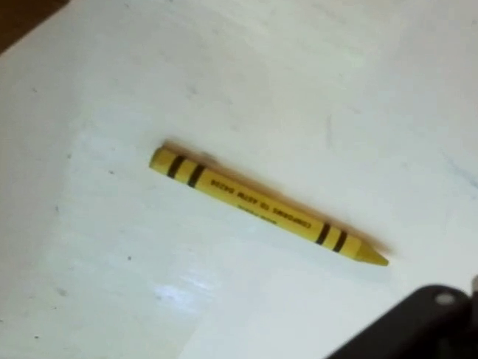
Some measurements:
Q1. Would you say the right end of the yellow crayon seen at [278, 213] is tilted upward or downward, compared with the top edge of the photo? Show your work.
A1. Ends: right [387, 263]; left [153, 156]
Result: Down

